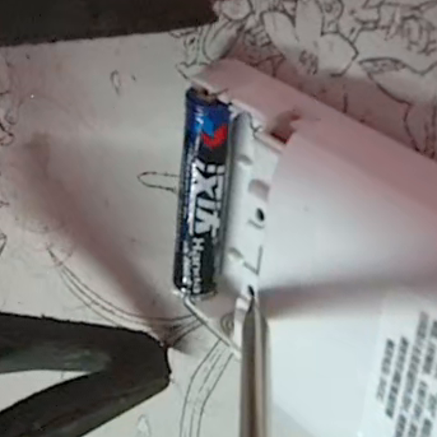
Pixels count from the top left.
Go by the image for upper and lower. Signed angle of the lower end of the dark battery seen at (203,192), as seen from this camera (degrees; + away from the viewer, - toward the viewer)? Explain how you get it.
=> Ends: lower (193,295); upper (212,89)
Axis, upper to lower (right, down, forward): [-0.09, 0.84, 0.54]
Result: 32
